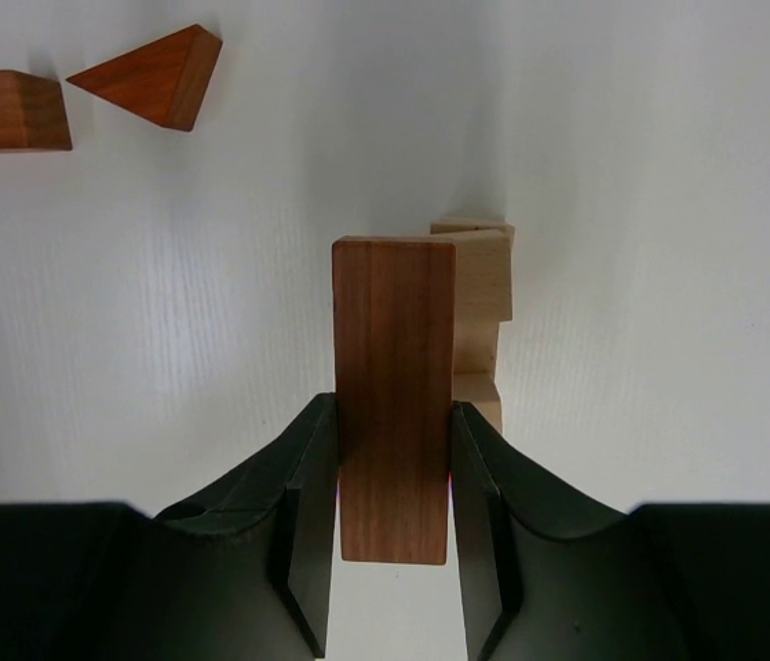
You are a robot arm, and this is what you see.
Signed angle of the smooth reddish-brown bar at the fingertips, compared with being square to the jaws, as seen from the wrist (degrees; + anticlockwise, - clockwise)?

-1

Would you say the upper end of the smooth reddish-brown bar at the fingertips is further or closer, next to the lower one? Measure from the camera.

closer

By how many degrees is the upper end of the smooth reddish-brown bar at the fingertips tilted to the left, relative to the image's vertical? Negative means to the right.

-1

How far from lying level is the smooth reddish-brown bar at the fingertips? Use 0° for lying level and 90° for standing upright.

2°

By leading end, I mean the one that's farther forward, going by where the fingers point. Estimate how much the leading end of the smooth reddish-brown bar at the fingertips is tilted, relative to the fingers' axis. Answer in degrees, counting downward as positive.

-55

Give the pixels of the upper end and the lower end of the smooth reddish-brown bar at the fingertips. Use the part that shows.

394,238 and 390,564

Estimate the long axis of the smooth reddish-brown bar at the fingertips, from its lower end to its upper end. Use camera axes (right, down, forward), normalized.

x=0.01, y=-0.97, z=-0.24

